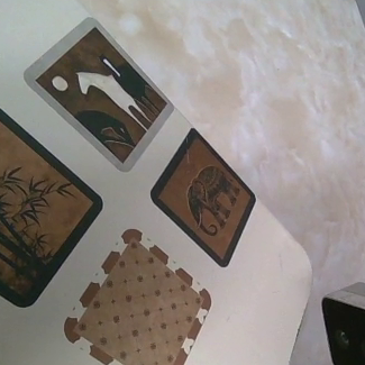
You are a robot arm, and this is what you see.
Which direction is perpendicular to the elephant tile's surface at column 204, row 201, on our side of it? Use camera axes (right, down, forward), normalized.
x=0.61, y=-0.30, z=-0.73
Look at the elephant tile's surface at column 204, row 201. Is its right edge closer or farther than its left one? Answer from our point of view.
Farther
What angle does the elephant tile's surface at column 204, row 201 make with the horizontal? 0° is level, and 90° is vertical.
1 deg
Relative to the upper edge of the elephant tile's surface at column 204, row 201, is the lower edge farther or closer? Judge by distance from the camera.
Closer
